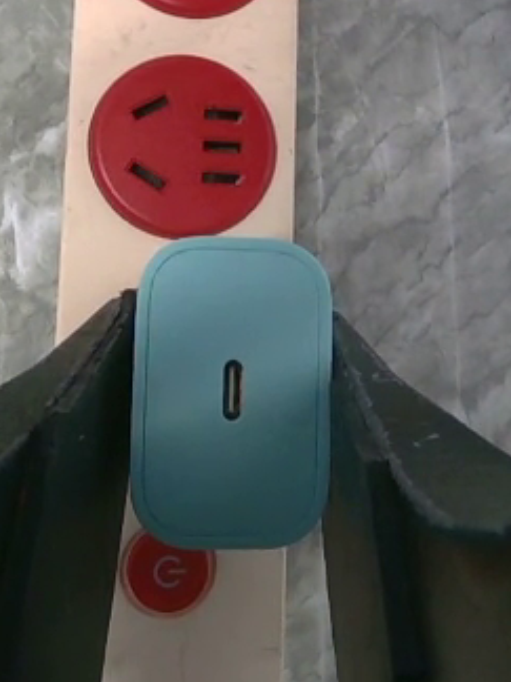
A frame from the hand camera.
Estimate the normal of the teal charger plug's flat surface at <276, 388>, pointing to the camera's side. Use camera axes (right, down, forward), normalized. x=-0.05, y=-0.04, z=-1.00
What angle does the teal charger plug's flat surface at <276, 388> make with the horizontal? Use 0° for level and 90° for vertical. 16°
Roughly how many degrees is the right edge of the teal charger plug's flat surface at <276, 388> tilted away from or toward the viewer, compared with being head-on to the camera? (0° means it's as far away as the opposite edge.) toward the viewer by 1°
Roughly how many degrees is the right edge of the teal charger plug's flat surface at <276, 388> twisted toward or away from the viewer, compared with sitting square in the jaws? toward the viewer by 2°
